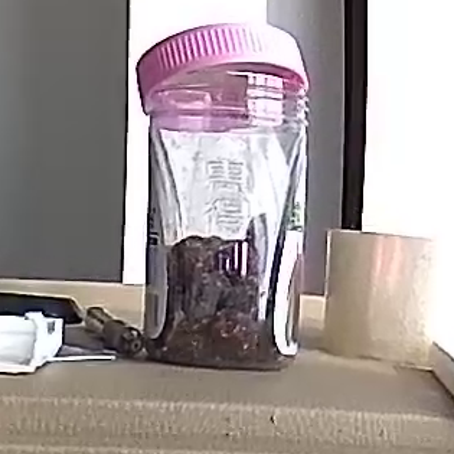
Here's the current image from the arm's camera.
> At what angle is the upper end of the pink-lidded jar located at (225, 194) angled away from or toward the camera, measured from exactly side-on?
17° away from the camera.
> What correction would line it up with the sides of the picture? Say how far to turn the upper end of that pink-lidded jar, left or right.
0°.
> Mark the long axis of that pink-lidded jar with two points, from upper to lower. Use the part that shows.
(223, 22) and (221, 366)
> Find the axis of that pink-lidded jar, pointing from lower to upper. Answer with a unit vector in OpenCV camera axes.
(0.03, -0.96, 0.26)
